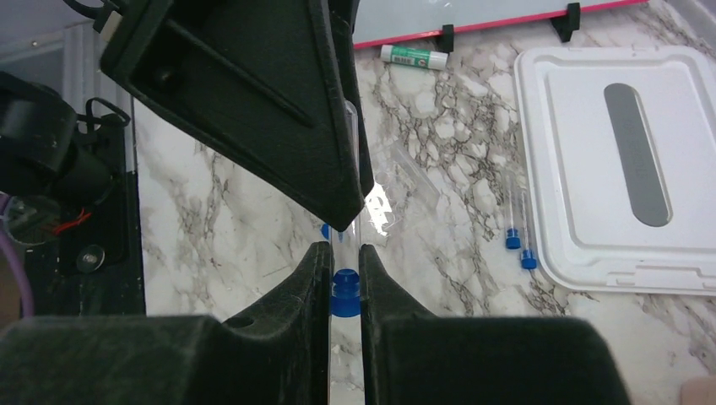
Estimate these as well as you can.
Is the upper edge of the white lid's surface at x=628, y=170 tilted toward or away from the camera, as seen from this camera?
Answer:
Away from the camera
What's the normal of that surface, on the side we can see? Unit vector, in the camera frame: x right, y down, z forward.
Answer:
(-0.09, -0.40, -0.91)
